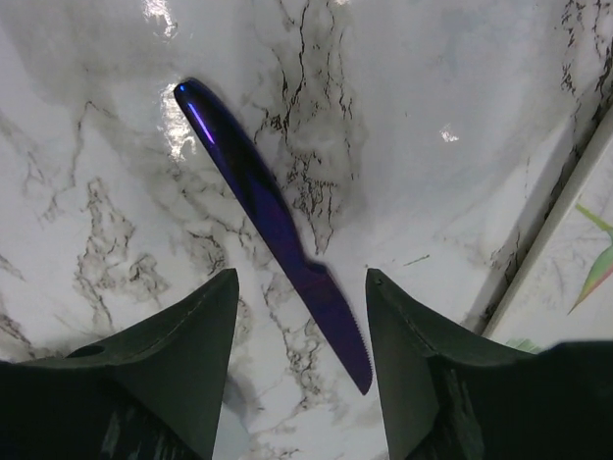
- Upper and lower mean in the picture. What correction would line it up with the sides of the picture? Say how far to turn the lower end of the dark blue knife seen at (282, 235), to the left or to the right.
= turn it to the left by 31 degrees
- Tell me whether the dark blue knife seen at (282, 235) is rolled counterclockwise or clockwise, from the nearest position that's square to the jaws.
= counterclockwise
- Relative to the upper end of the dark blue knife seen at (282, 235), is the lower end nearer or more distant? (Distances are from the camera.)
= more distant
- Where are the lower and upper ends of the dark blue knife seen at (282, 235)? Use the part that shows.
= (374, 388) and (189, 78)
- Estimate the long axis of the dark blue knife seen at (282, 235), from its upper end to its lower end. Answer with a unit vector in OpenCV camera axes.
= [0.39, 0.72, 0.58]
